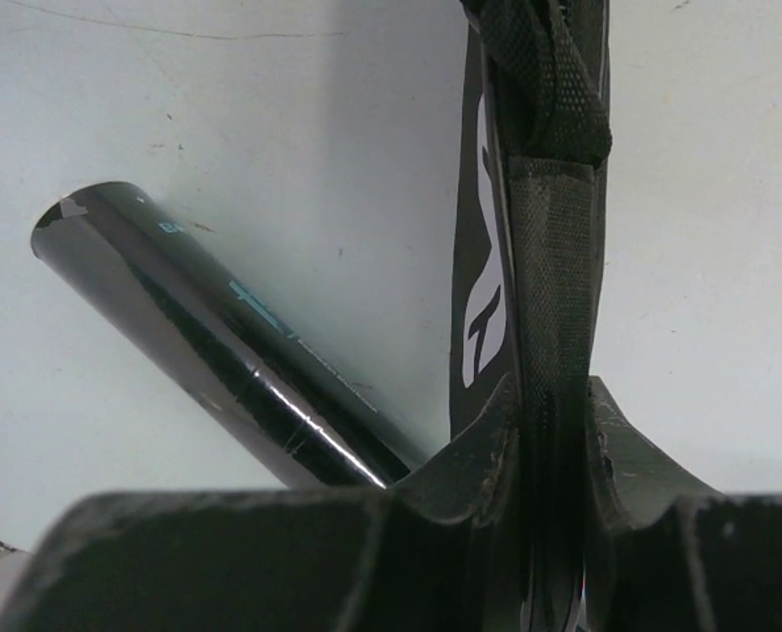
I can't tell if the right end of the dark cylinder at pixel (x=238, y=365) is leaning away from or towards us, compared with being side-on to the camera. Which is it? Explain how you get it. Ends: right (x=381, y=500); left (x=63, y=199)
Axis, left to right (right, down, forward): x=0.70, y=0.70, z=-0.17
Result: Towards.
